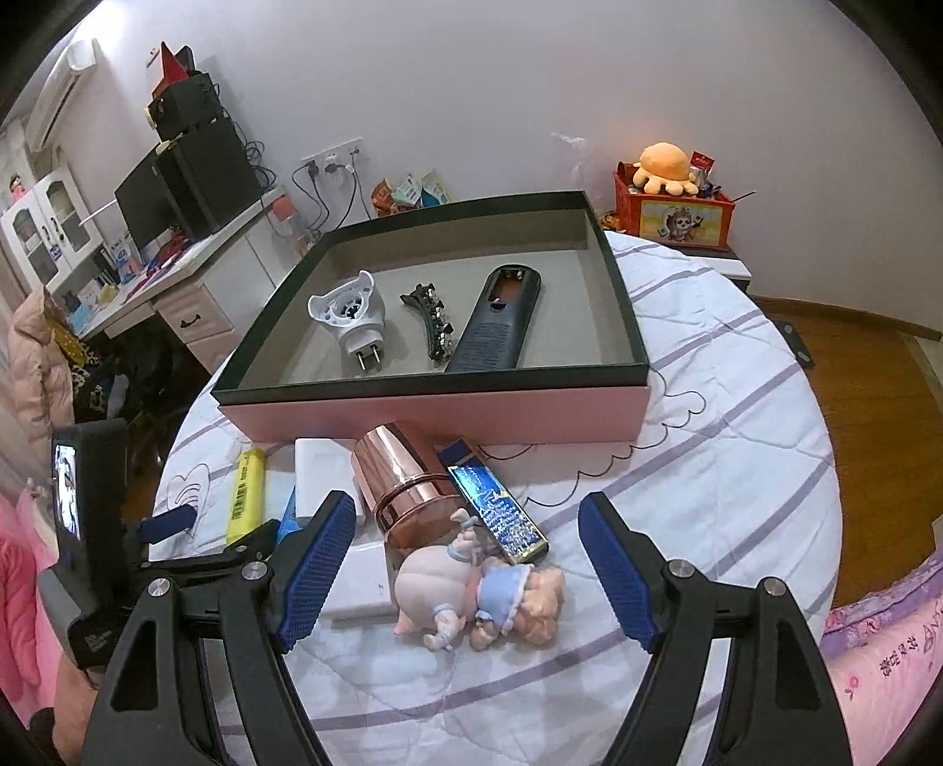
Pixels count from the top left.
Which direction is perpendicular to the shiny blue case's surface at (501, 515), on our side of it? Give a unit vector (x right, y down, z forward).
[-0.19, -0.67, -0.71]
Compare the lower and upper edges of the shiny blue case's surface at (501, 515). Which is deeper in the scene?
Upper
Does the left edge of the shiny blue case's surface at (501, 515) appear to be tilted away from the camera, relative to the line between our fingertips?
Yes
